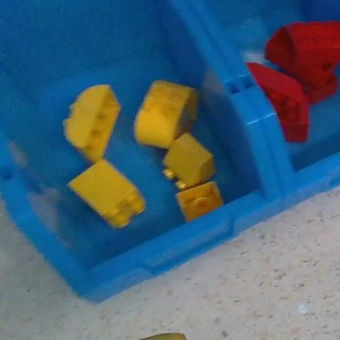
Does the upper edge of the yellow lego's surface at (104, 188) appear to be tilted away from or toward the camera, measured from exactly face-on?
away
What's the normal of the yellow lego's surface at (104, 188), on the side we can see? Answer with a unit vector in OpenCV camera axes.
x=-0.18, y=-0.46, z=-0.87
